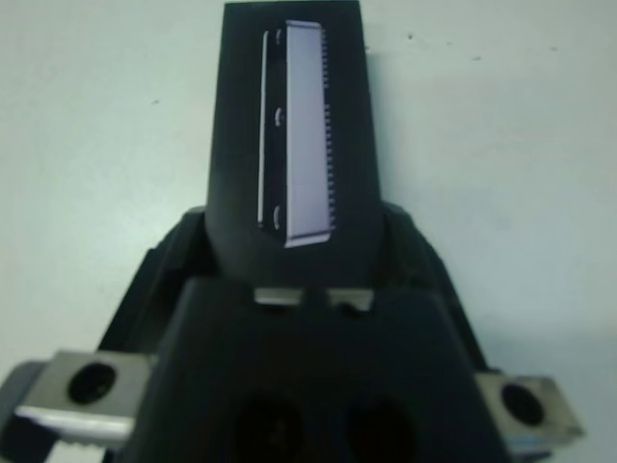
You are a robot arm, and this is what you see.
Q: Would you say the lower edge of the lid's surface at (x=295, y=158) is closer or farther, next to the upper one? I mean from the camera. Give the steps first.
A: Normal (right, down, forward): (0.03, -0.27, -0.96)
Result: closer
